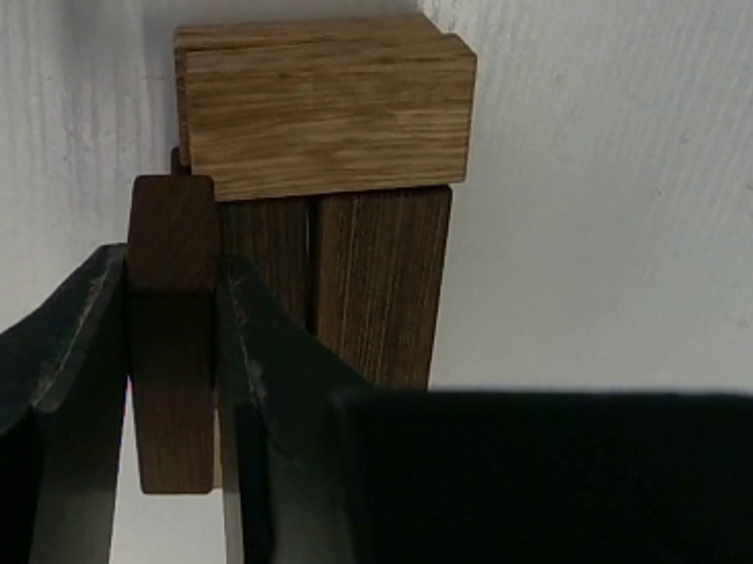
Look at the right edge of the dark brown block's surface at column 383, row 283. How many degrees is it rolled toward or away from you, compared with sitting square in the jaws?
away by 3°

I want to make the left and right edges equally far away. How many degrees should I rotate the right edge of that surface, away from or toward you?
turn it toward me by 16°

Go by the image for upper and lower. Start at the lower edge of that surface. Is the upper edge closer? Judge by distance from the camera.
yes

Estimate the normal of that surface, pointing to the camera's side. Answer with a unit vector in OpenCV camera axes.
(0.22, 0.59, -0.78)

